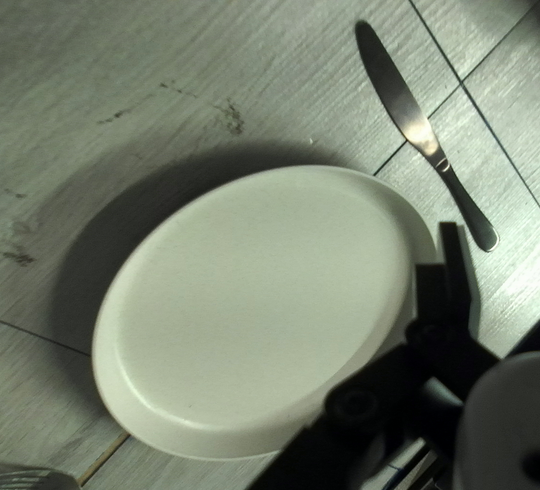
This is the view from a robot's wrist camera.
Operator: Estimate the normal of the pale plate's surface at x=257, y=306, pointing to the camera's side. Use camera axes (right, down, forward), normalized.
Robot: (0.30, 0.45, -0.84)
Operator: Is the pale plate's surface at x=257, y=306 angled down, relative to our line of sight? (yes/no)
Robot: Yes
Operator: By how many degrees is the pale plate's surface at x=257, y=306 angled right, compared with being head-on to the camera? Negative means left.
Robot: 20
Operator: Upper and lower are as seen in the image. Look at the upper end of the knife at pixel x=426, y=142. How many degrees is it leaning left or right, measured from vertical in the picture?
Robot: 33° left
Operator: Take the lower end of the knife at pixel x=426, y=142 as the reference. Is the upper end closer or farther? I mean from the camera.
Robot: Closer
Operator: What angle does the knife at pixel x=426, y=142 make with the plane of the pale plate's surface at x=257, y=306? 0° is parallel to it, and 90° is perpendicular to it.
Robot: 1°
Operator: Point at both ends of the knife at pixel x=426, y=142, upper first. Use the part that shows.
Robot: x=352, y=27 and x=494, y=248
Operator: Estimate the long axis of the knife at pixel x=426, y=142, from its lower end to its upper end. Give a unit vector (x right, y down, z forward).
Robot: (-0.64, -0.58, -0.50)
